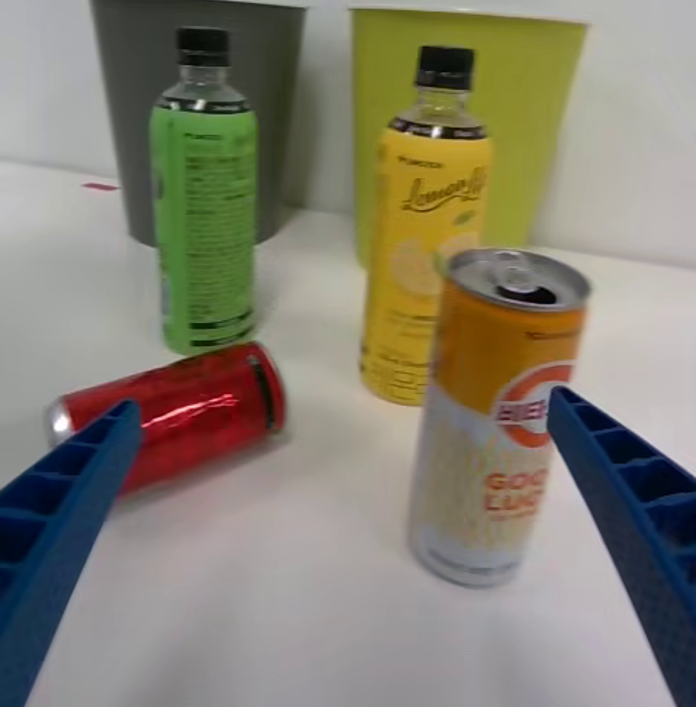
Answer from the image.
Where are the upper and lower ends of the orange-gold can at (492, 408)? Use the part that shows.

(526, 252) and (453, 581)

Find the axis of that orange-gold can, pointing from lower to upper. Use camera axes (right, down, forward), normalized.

[0.09, -0.85, -0.52]

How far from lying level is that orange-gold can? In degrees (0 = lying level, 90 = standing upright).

88 degrees

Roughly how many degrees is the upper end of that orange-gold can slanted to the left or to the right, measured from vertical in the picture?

12 degrees right

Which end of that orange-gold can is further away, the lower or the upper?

Lower

